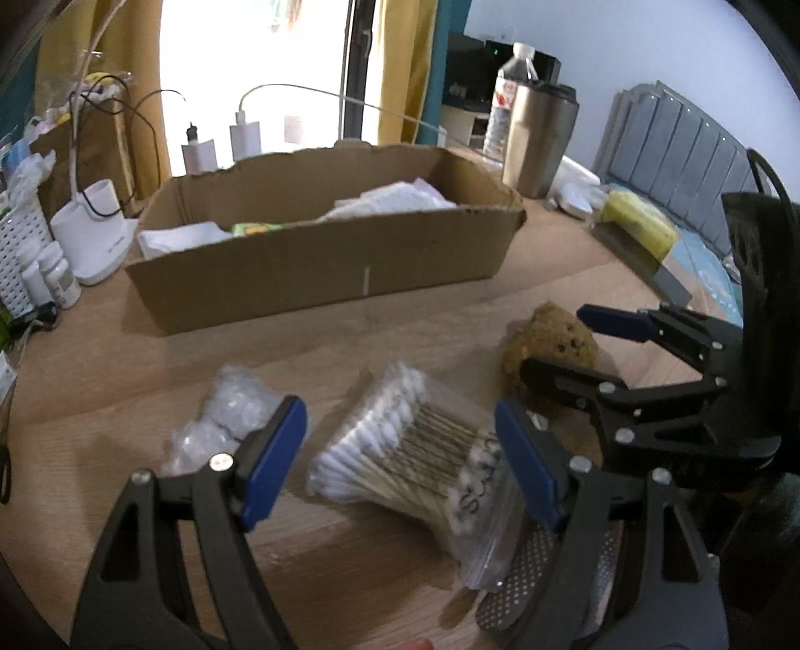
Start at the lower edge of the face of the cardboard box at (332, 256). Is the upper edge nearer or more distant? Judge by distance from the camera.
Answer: Nearer
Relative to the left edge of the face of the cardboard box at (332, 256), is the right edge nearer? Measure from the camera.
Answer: No
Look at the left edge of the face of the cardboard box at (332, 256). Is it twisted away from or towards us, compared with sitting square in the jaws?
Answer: Towards us
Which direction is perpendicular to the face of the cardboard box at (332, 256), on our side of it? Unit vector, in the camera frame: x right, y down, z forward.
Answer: [0.31, 0.83, -0.46]
